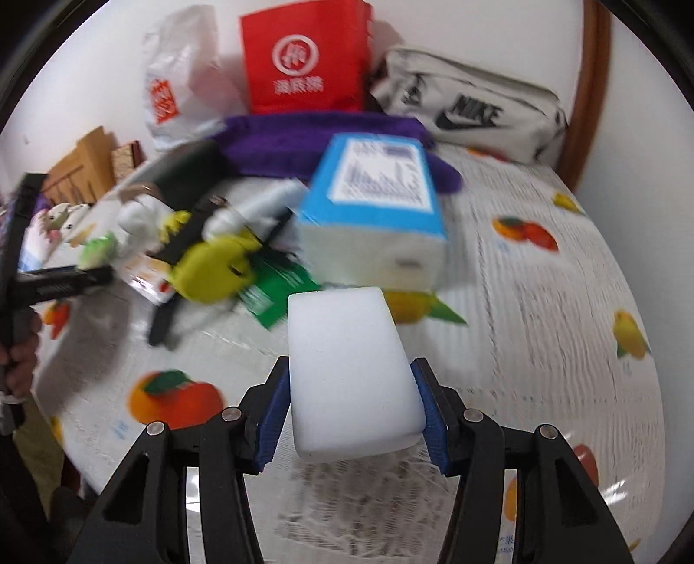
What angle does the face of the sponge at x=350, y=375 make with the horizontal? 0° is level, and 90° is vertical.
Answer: 7°.
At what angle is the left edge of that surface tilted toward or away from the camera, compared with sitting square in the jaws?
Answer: Away from the camera by 2°.
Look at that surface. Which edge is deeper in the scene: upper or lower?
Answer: The upper edge.
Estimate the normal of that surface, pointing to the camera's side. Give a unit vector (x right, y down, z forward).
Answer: (-0.05, -0.75, -0.66)
